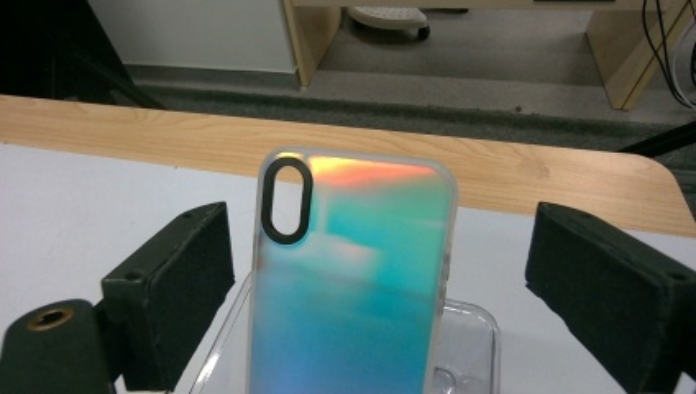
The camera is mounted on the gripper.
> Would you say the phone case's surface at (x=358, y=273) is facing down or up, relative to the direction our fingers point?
Up
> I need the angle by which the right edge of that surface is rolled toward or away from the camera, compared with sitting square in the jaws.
11° toward
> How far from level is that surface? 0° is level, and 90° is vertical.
44°
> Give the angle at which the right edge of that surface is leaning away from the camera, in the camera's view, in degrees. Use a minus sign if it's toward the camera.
-9
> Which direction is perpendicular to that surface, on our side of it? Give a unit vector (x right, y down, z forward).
x=-0.18, y=0.06, z=-0.98
